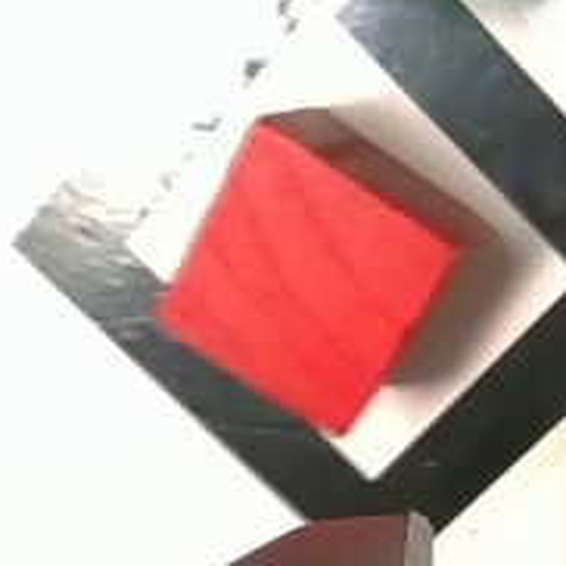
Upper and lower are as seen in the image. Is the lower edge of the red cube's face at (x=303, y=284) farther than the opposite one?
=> yep
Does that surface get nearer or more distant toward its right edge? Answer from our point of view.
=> nearer
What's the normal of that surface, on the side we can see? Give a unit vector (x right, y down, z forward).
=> (-0.26, 0.17, -0.95)
